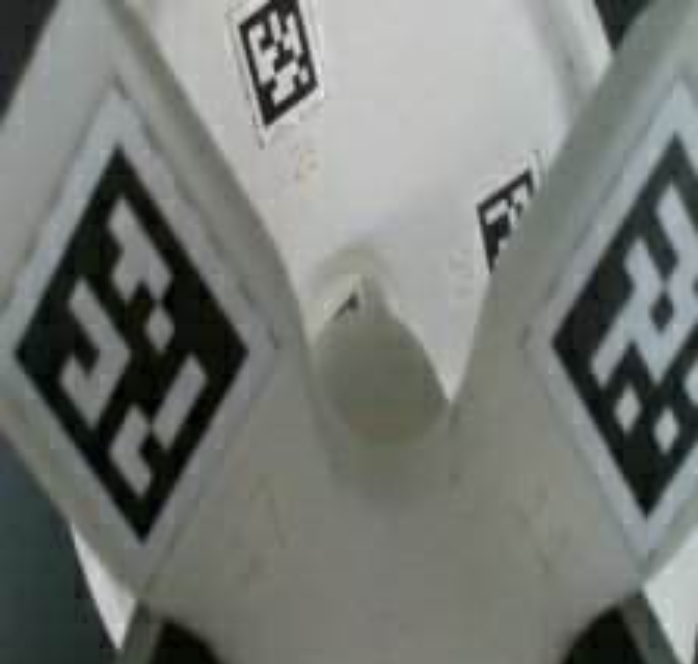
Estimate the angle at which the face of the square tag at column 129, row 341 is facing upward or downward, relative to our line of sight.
downward by 20°
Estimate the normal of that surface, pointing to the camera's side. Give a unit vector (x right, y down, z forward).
x=0.10, y=0.31, z=-0.94
